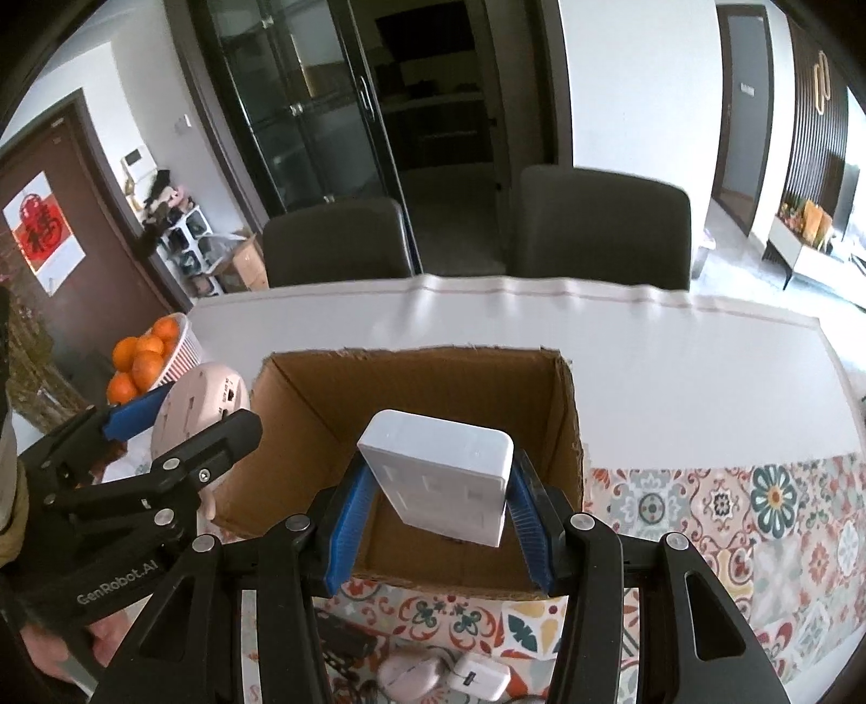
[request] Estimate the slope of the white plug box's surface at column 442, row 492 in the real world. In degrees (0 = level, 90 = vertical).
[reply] 79 degrees
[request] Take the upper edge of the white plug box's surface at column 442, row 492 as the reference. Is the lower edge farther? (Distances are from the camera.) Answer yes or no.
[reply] yes
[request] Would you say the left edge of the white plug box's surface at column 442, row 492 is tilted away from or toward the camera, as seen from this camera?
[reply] away from the camera
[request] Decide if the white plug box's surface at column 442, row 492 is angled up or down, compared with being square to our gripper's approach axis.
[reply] down
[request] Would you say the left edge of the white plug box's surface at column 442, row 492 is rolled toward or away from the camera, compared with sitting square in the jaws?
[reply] away from the camera
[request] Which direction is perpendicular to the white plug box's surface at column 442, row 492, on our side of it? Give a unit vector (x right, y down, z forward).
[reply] x=-0.28, y=0.62, z=-0.73
